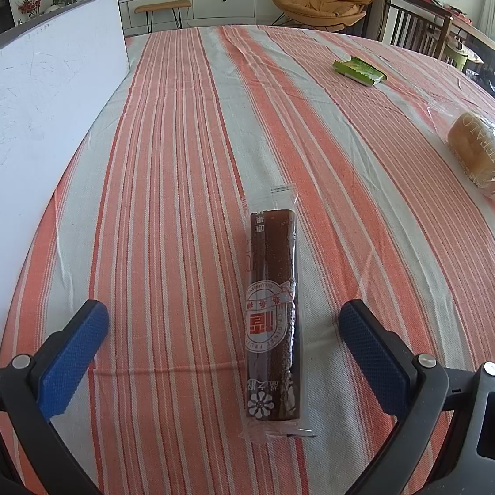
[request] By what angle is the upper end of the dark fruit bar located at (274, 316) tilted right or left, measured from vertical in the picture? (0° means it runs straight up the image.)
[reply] 0°.
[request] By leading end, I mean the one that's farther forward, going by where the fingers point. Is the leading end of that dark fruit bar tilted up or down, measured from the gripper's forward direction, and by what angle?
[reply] 40° up.
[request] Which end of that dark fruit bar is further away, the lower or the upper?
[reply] Upper.
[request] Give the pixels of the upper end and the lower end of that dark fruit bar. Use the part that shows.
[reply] (270, 210) and (272, 421)
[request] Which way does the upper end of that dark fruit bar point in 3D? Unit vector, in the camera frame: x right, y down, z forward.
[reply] (0.01, -0.86, 0.50)
